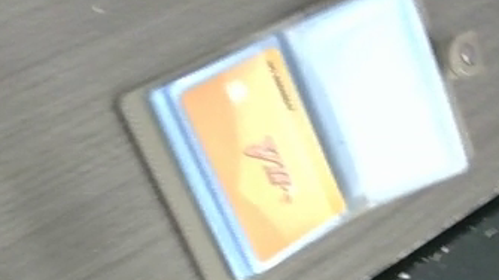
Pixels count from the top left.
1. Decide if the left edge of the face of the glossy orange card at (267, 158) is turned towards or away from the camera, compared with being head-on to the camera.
Towards the camera
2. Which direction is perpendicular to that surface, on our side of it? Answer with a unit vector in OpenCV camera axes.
[0.42, -0.03, -0.91]
